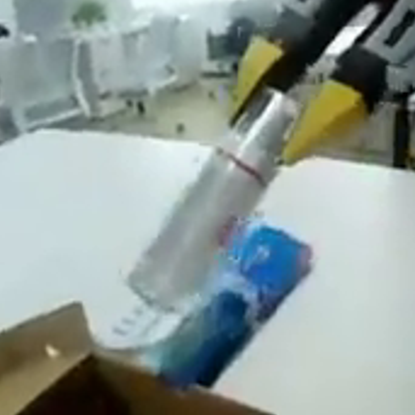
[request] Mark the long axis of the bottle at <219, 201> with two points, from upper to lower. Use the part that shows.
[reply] <287, 97> and <154, 306>
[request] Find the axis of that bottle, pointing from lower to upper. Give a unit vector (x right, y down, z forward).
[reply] (0.53, -0.84, -0.07)
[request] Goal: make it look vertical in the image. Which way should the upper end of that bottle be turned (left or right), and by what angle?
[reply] Turn it left by 32°
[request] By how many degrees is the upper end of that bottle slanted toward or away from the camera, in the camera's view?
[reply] Toward by 3°
